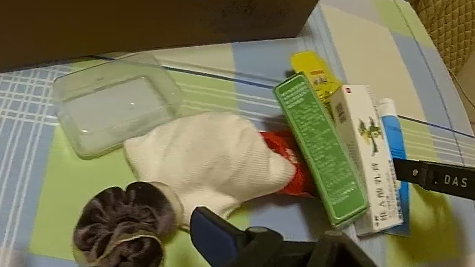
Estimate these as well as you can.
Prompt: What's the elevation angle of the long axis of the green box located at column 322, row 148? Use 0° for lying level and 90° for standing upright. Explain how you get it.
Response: Ends: upper column 286, row 79; lower column 351, row 220
Axis, lower to upper (right, down, forward): x=-0.36, y=-0.84, z=0.40
Up: x=0.38, y=-0.51, z=-0.77
Result: 1 degree

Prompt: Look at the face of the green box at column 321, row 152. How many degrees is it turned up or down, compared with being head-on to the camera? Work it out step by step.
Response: Normal (right, down, forward): x=-0.26, y=-0.33, z=-0.91
Result: up by 16 degrees

